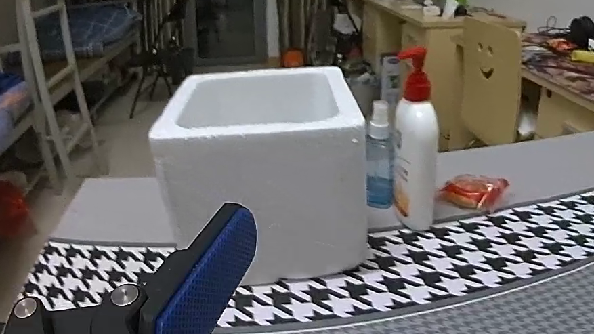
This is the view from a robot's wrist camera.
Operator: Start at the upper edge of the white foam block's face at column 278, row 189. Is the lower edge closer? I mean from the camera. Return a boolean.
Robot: false
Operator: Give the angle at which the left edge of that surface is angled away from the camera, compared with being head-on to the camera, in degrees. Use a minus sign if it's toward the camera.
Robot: -2
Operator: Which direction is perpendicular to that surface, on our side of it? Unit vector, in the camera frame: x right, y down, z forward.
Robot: [0.06, 0.51, -0.86]
